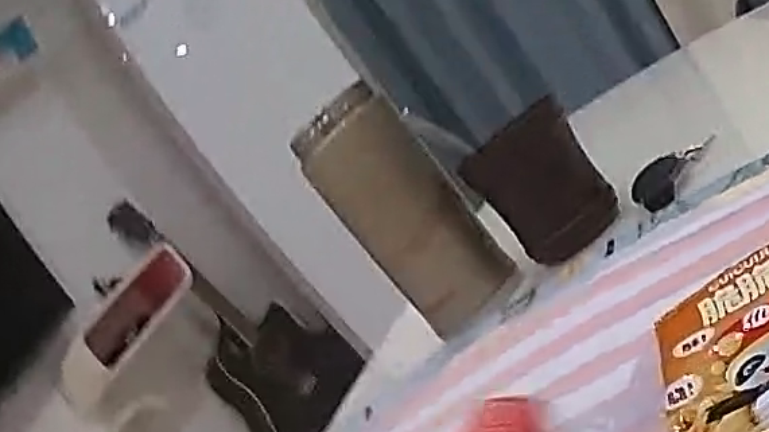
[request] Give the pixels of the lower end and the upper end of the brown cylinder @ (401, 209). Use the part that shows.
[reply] (483, 309) and (324, 108)
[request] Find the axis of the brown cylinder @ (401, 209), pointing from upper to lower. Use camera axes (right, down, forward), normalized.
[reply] x=0.66, y=0.75, z=0.07
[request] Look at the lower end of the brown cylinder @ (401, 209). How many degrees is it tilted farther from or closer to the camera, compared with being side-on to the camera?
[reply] Farther by 5°
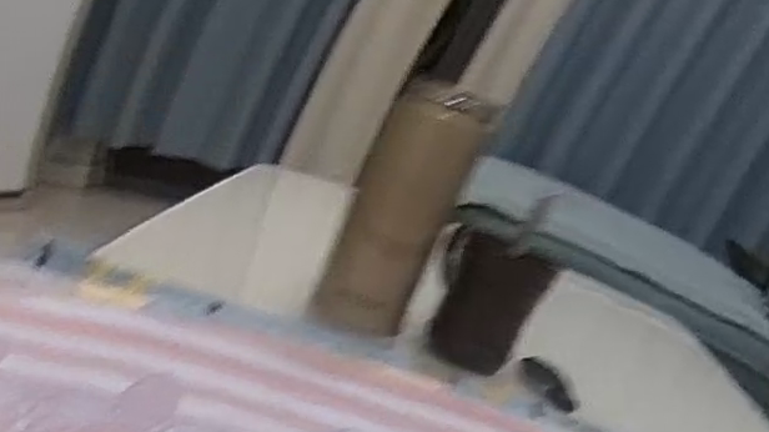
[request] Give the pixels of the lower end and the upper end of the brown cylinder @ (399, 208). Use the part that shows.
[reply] (353, 333) and (451, 87)
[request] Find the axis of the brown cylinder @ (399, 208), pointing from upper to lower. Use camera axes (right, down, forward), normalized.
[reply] x=-0.31, y=0.93, z=0.18
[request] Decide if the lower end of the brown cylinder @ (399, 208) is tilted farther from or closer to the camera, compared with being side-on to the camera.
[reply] Farther
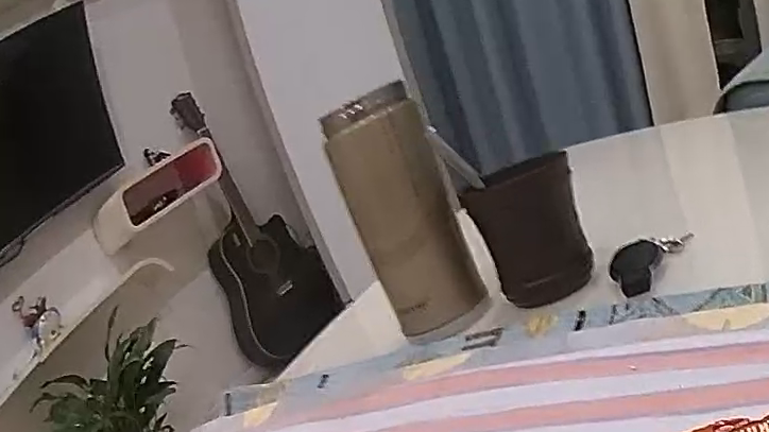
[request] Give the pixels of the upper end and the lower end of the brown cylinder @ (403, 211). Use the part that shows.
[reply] (364, 94) and (448, 327)
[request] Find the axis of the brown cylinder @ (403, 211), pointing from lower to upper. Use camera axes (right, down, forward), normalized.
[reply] x=-0.40, y=-0.91, z=-0.13
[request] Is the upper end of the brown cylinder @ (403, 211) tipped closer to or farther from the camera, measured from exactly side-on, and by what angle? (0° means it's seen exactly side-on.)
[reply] Closer by 8°
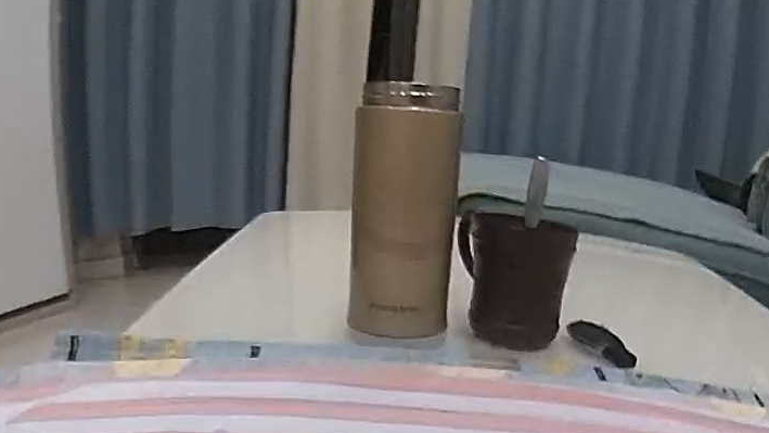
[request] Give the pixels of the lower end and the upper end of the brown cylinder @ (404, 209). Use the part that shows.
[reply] (396, 338) and (411, 82)
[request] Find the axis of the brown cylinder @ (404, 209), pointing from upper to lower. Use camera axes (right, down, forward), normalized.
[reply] x=-0.04, y=0.99, z=0.16
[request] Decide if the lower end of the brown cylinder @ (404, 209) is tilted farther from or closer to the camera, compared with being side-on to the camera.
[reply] Farther
